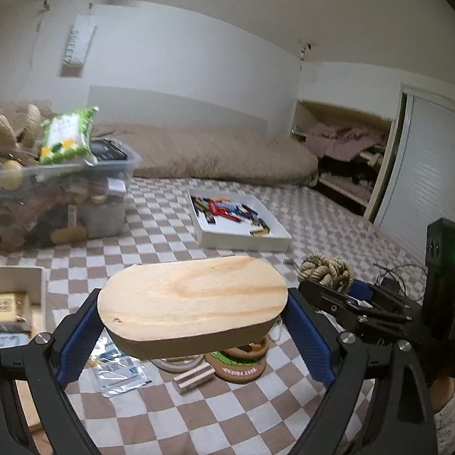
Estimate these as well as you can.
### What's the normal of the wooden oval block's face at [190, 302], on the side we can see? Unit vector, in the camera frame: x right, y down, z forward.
x=0.14, y=-0.78, z=-0.61

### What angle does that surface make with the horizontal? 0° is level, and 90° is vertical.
13 deg.

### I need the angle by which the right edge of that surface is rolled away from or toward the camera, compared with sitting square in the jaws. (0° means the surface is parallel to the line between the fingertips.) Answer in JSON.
{"direction": "away", "degrees": 2}

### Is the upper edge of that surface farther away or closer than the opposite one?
Farther away.

